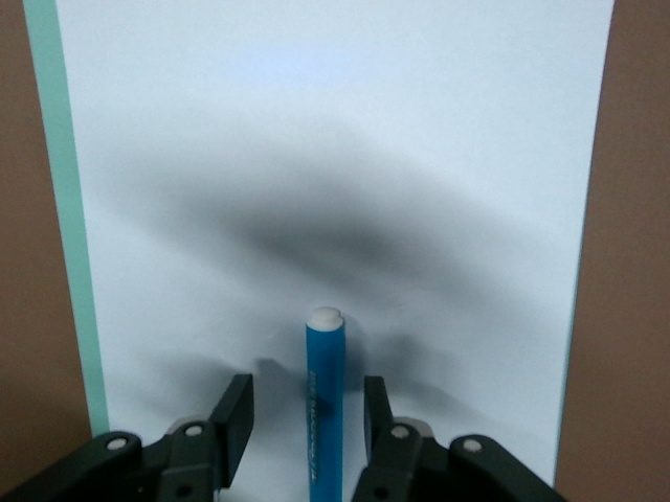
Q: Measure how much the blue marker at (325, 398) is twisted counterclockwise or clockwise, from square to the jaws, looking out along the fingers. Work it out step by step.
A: Ends: lower (326, 501); upper (324, 307)
Axis, upper to lower (right, down, forward): [0.01, 0.98, 0.18]
Fingers: [0.00, -0.11, 0.99]
Result: 0°
